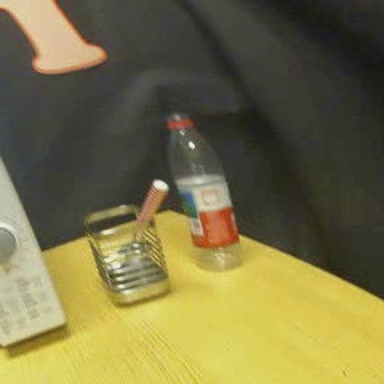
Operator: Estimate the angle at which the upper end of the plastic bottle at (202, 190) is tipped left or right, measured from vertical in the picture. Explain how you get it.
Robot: Ends: upper (174, 113); lower (222, 270)
Result: 17 degrees left
